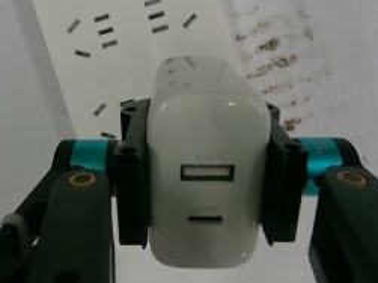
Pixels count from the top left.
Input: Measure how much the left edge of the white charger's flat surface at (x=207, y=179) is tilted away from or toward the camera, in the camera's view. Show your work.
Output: Normal (right, down, forward): x=0.04, y=0.38, z=-0.93
Result: toward by 6 degrees
